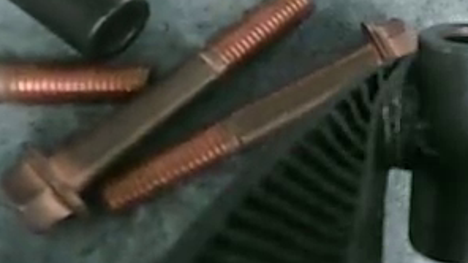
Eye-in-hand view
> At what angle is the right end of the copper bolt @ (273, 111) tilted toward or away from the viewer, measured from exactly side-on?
0 degrees
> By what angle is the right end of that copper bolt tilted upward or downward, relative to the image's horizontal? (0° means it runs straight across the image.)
30 degrees up
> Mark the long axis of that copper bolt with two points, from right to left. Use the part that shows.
(413, 30) and (107, 207)
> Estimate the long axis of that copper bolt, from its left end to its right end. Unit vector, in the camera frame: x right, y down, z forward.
[0.87, -0.49, -0.05]
